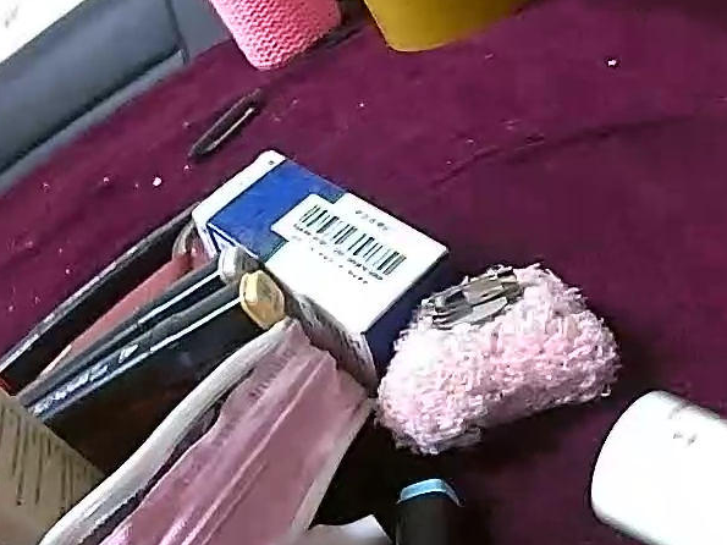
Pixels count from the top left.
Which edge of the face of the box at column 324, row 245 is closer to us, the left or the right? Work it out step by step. Normal (right, down, forward): [-0.19, -0.66, -0.73]
Result: Right
